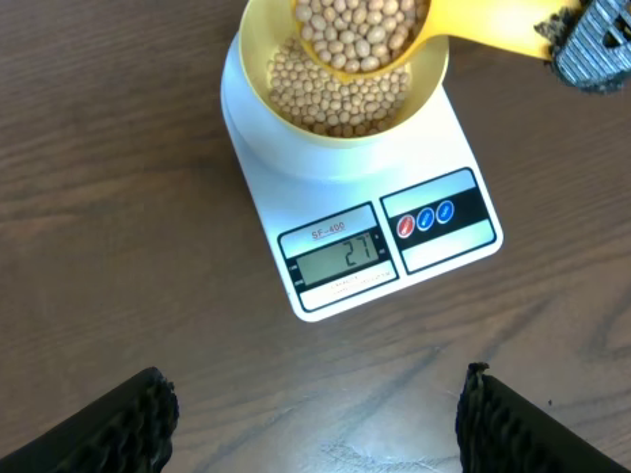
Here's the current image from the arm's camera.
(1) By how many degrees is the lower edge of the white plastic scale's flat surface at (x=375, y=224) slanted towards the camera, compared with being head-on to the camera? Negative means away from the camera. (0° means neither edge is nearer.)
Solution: 7
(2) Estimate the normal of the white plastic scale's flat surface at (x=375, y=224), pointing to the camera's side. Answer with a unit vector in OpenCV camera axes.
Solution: [0.04, -0.08, -1.00]
